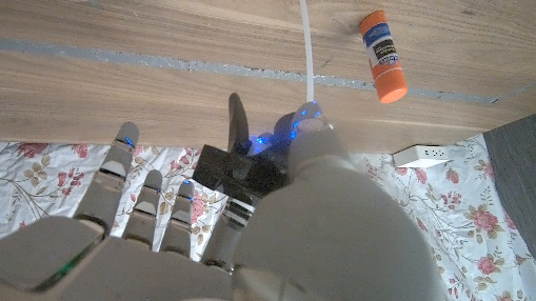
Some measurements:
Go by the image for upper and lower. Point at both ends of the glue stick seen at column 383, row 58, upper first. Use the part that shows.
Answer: column 369, row 14 and column 396, row 100
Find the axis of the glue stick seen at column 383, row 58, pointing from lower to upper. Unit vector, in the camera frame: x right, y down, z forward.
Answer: x=-0.18, y=-0.91, z=0.37
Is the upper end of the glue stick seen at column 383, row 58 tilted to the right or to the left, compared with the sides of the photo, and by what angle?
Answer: 17 degrees left.
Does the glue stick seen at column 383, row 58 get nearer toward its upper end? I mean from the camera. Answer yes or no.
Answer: No.
